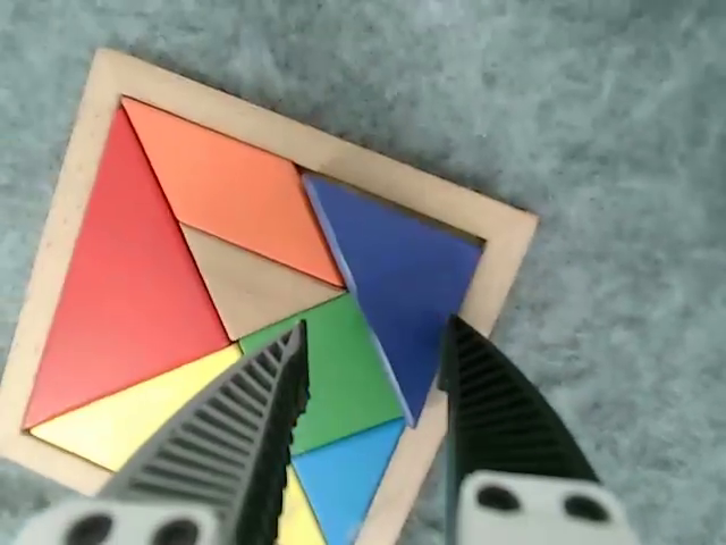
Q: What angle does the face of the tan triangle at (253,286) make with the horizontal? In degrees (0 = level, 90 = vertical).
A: 1 degree
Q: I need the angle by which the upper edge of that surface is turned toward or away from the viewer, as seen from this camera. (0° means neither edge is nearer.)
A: 8 degrees toward
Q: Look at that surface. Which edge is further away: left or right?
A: left
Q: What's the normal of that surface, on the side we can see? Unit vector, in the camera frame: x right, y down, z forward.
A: x=-0.11, y=0.11, z=-0.99
